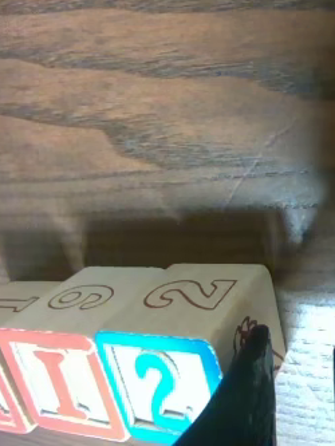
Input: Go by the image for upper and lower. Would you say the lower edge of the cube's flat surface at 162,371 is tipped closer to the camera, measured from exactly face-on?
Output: nope
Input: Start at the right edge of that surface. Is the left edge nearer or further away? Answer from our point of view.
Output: further away
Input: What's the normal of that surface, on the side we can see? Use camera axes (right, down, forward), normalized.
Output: (-0.51, 0.37, -0.77)
